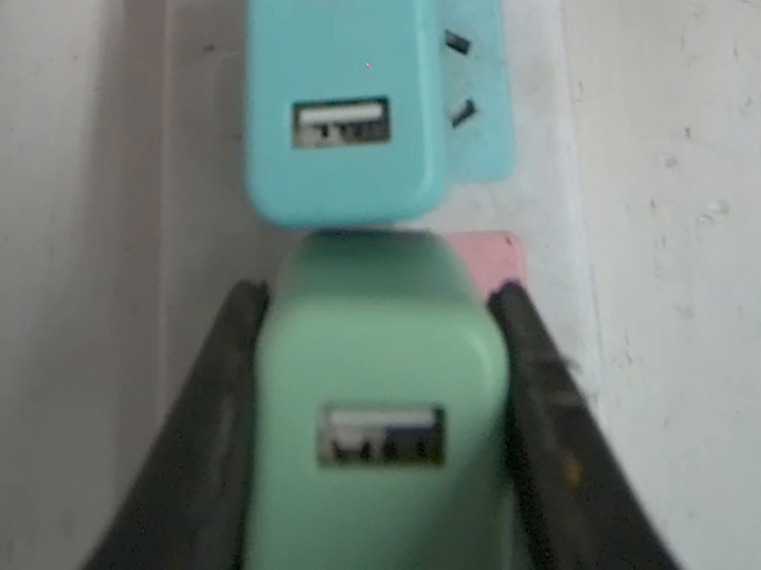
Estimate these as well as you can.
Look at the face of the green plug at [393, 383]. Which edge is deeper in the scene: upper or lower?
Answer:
The lower edge
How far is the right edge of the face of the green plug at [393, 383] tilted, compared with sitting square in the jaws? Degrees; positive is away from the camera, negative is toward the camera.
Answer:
0
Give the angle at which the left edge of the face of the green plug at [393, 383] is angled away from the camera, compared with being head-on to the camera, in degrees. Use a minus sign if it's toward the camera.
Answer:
-2
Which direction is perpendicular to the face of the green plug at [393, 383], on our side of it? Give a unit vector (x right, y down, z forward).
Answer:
x=0.02, y=0.31, z=-0.95
